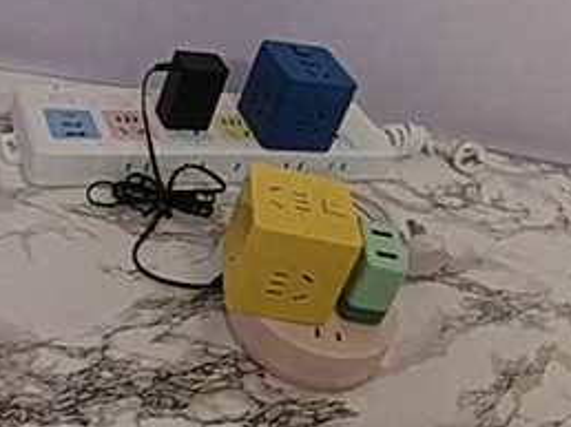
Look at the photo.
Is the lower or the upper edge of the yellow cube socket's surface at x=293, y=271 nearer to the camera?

Upper.

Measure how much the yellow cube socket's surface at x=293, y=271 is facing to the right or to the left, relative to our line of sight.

Right by 7 degrees.

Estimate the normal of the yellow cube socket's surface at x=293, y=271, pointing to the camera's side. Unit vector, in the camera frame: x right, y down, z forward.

(0.08, 0.59, -0.80)

